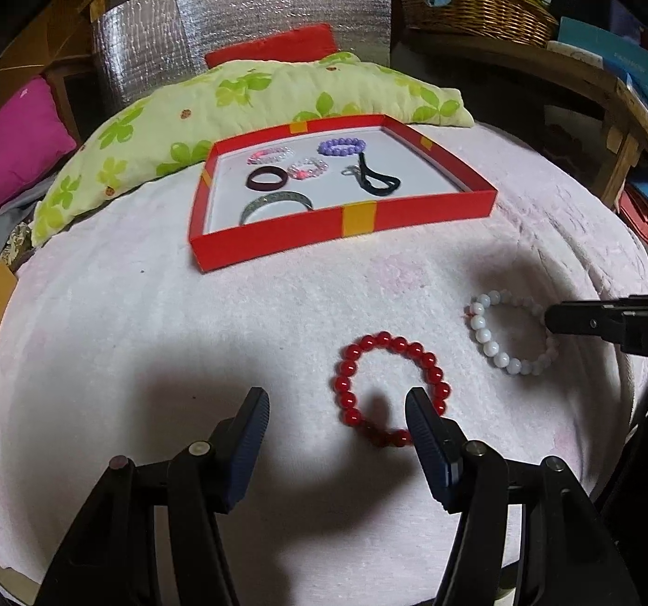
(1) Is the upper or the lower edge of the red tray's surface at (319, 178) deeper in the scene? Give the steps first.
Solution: Normal (right, down, forward): [-0.07, -0.62, -0.78]
Result: upper
